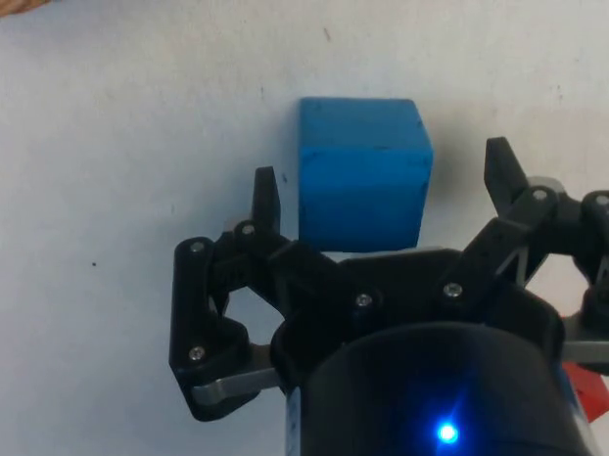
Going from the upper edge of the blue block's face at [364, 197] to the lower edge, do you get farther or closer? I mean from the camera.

Farther

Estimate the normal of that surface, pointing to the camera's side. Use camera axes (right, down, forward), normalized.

[0.01, 0.57, -0.82]

